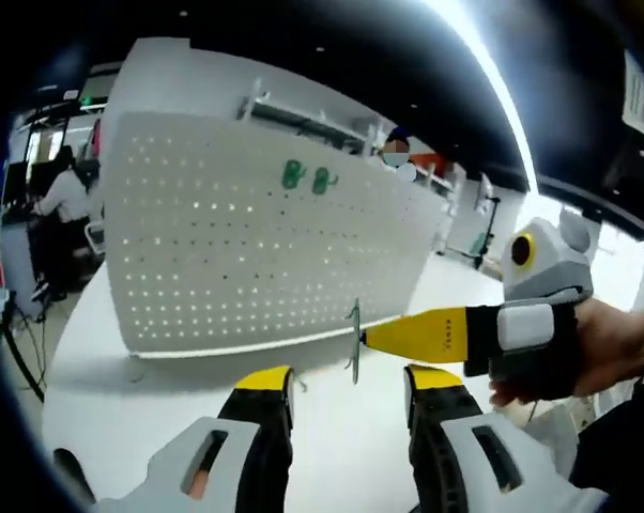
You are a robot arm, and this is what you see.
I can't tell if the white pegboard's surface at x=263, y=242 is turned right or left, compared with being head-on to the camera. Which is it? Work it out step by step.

Normal (right, down, forward): x=0.51, y=0.36, z=-0.78
Result: right

